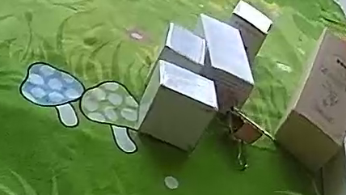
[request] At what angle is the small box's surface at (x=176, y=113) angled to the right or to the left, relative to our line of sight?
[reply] 1 degree to the right
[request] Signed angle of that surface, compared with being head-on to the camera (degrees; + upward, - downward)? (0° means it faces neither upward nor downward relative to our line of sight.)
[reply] -34
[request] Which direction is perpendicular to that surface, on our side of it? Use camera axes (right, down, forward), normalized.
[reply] (0.01, 0.53, -0.85)
